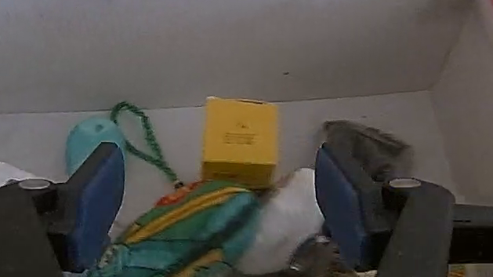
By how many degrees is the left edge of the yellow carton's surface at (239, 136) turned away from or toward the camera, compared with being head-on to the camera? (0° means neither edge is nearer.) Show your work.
Normal (right, down, forward): (0.10, -0.39, -0.92)
Result: toward the camera by 6°

